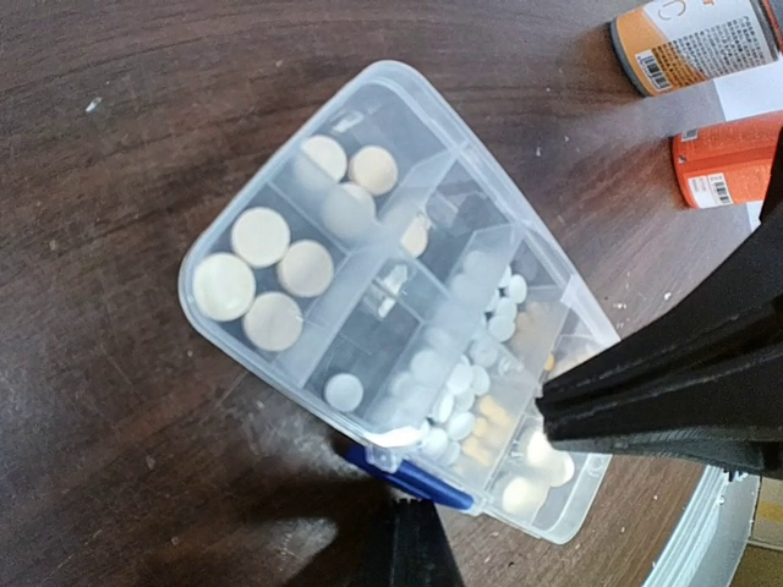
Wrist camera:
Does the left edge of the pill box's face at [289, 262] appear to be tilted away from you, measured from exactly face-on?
no
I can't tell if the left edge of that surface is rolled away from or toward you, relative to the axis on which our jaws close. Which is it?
toward me
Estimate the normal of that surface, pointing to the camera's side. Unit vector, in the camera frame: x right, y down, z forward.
x=0.47, y=-0.04, z=-0.88
